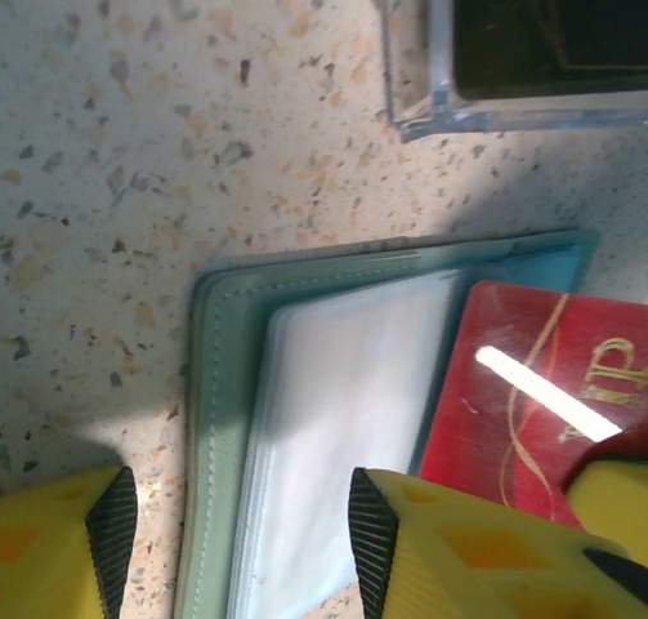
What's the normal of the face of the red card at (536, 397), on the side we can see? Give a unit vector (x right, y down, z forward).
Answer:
(-0.22, 0.25, -0.94)
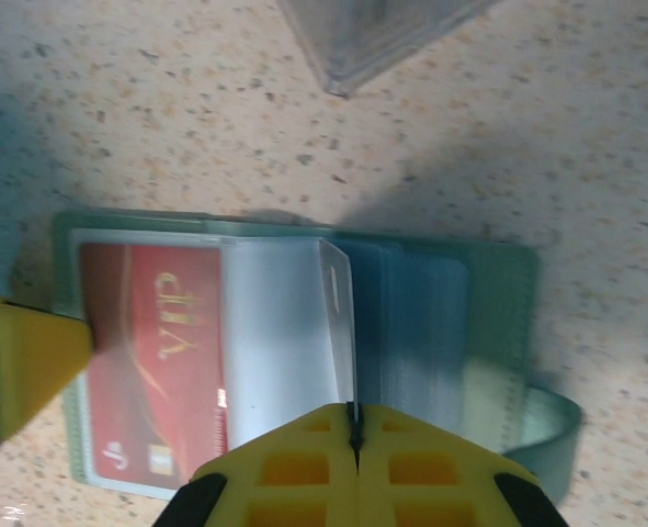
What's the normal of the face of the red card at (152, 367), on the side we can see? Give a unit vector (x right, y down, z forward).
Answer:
(-0.32, 0.14, -0.94)
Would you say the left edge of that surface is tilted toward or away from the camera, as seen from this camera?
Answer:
away
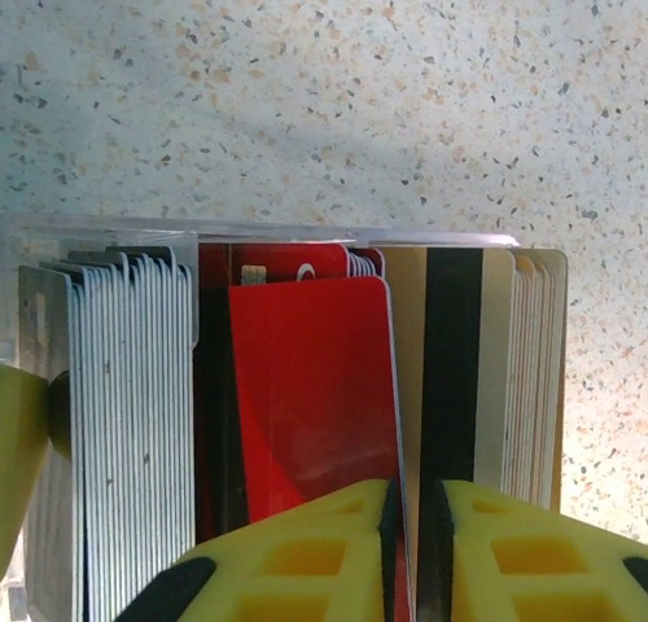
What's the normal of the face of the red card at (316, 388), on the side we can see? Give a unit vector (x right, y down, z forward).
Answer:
(-0.33, 0.05, -0.94)
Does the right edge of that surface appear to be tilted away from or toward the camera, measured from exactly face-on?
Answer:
toward
